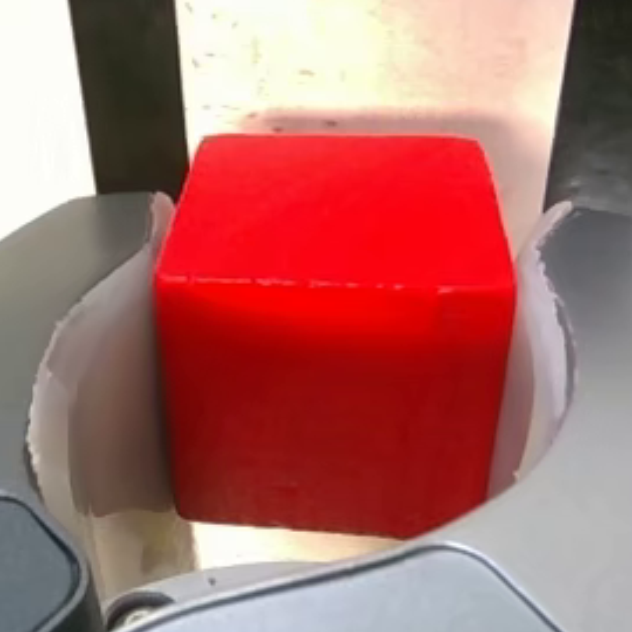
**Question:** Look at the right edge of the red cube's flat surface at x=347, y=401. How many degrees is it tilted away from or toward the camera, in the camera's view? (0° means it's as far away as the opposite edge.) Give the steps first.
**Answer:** Normal (right, down, forward): [-0.04, 0.52, -0.85]
Result: 1 degree toward the camera

